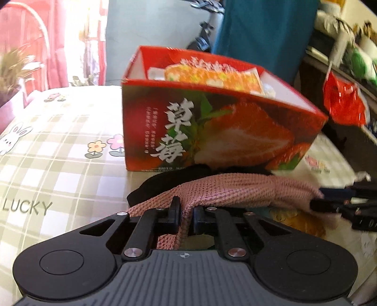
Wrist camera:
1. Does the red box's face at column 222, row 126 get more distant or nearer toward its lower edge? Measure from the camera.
More distant
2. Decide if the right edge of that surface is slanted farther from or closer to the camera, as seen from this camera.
Farther from the camera
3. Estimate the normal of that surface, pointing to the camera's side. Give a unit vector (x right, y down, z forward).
x=0.16, y=0.68, z=-0.72
